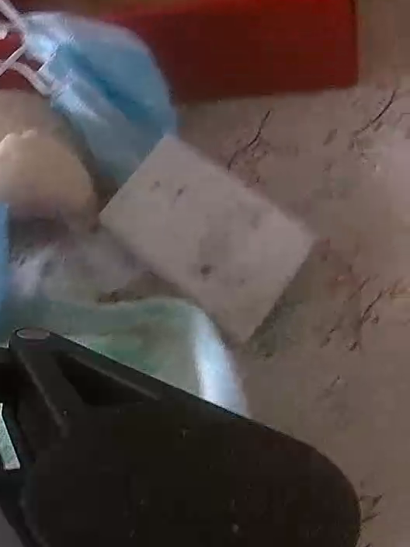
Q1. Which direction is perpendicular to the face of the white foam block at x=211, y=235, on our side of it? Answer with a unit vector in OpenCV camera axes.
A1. [-0.02, -0.31, -0.95]

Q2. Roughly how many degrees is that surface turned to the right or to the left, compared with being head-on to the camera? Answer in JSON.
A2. {"direction": "left", "degrees": 1}

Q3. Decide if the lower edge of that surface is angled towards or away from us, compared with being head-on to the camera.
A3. towards

